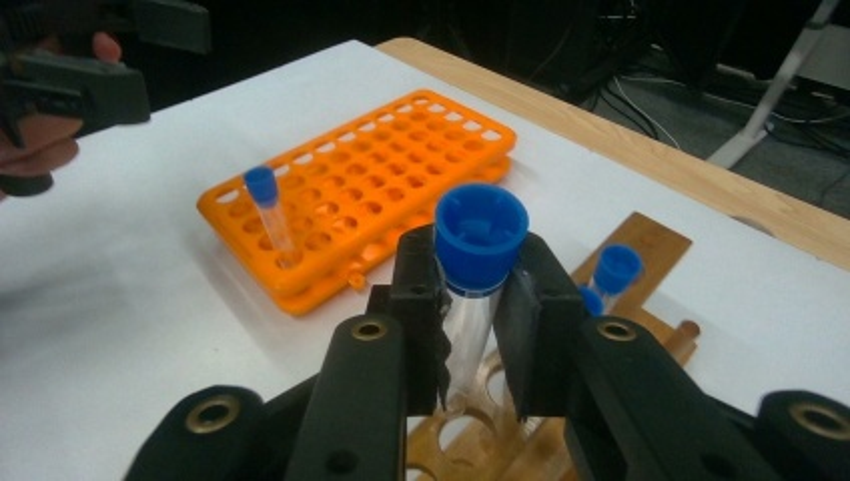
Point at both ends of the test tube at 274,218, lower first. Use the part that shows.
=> 292,267 and 254,167
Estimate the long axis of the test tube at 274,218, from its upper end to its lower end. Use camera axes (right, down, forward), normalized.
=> [-0.02, 0.62, 0.78]
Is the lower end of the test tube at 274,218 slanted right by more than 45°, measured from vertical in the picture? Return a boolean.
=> false
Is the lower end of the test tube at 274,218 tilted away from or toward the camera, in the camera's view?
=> away from the camera
